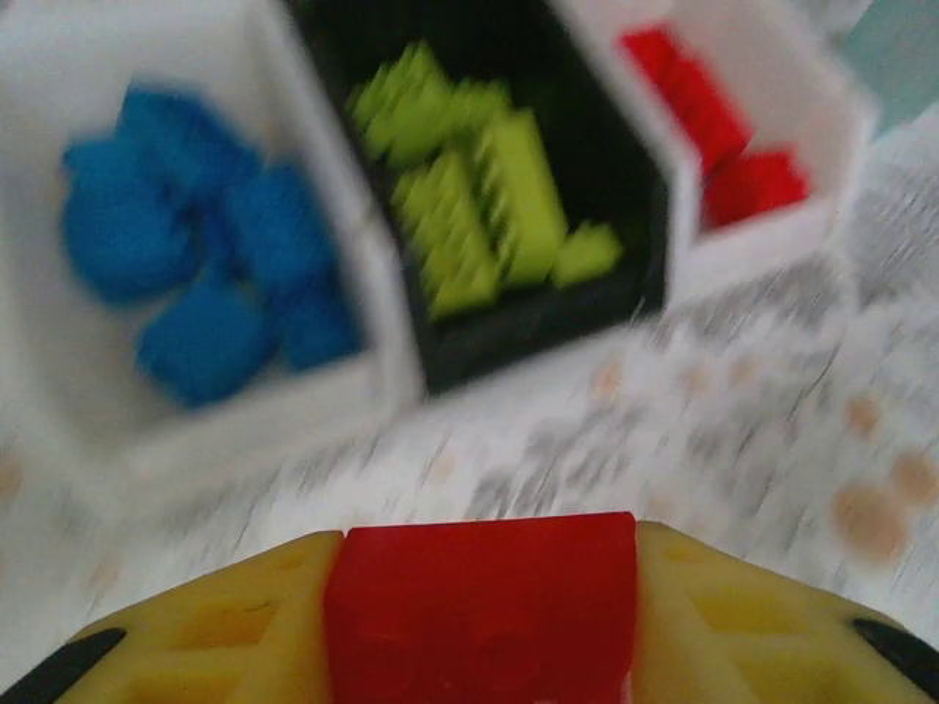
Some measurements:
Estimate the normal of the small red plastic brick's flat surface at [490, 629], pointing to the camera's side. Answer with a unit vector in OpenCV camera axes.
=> [0.01, 0.18, -0.98]
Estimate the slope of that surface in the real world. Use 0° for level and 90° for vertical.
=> 34 degrees
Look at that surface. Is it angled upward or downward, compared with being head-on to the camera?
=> downward
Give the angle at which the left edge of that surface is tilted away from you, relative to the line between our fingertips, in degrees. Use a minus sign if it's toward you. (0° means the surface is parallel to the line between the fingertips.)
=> -1
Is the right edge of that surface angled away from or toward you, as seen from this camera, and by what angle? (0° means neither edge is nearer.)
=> away from me by 3 degrees
